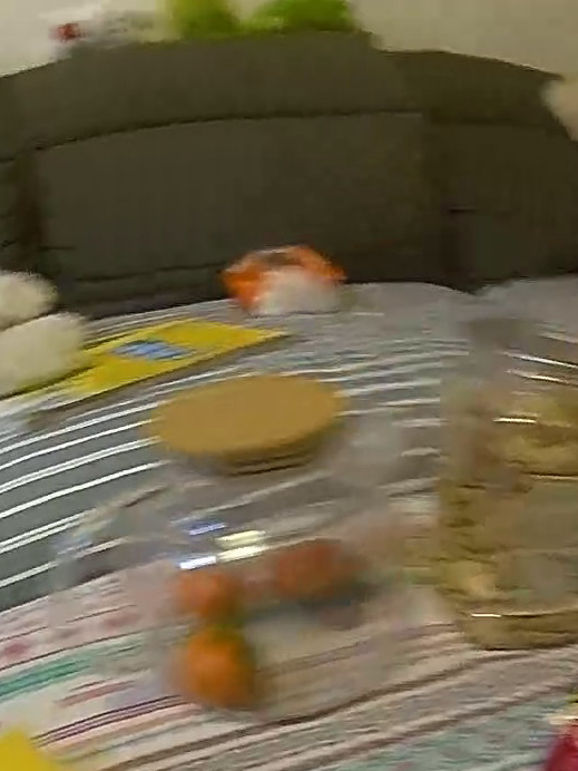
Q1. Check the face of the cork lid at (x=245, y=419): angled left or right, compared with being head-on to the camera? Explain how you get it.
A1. Normal (right, down, forward): (-0.10, -0.92, -0.39)
Result: left

